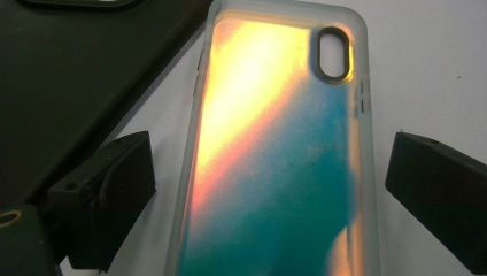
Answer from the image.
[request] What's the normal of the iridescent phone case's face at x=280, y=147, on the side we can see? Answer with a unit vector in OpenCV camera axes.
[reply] x=0.09, y=-0.29, z=-0.95
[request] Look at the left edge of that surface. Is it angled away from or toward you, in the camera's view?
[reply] Toward.
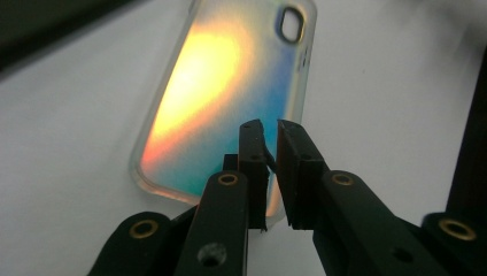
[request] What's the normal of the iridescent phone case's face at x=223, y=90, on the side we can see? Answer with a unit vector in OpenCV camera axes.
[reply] x=0.41, y=-0.26, z=-0.87
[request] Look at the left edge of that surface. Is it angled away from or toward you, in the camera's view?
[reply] Toward.
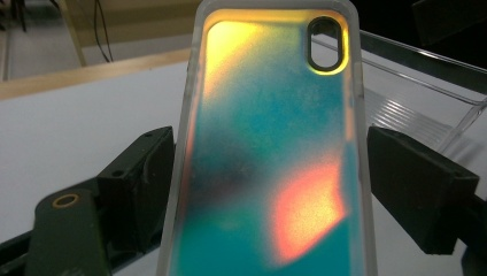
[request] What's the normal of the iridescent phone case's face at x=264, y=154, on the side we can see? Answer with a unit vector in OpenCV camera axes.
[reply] x=-0.03, y=-0.29, z=-0.96
